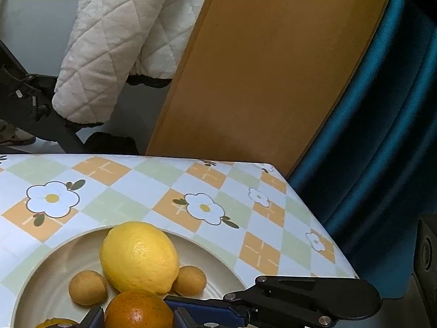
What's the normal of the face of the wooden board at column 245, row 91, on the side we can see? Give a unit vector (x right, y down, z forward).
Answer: [0.07, 0.51, -0.86]
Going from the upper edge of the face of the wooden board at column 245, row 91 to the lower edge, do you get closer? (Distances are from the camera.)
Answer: No
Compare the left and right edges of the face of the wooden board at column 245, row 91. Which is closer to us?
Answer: Left
